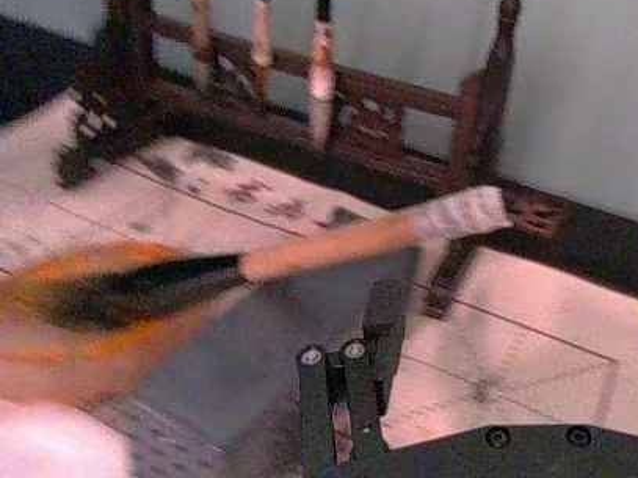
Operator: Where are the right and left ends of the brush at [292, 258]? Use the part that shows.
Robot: [507, 204] and [13, 328]
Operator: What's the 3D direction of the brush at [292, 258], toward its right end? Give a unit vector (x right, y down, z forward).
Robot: x=0.79, y=-0.19, z=-0.58
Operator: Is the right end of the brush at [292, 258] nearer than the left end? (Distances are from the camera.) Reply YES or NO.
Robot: YES
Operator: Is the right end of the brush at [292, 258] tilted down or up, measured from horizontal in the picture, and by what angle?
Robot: 14° up
